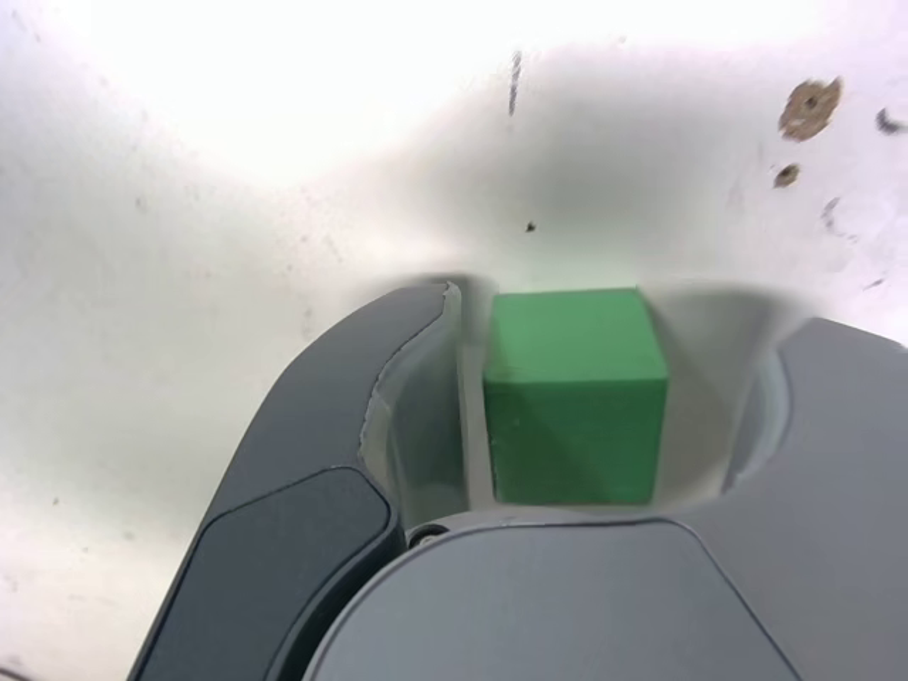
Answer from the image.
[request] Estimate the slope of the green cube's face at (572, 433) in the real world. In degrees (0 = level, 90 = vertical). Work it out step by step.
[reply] Normal (right, down, forward): [-0.10, 0.52, -0.85]
Up: [-0.10, 0.55, -0.83]
Result: 2°
